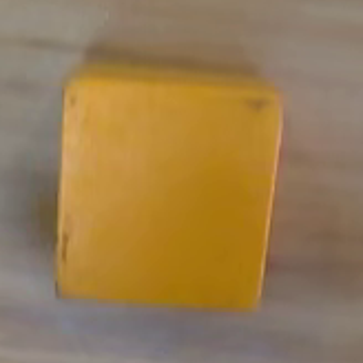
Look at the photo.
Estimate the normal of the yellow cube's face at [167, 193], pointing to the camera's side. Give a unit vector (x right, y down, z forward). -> [-0.01, 0.18, -0.98]
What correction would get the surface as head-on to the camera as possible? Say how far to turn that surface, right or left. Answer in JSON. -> {"turn": "right", "degrees": 1}
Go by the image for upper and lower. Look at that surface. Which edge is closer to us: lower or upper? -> the upper edge
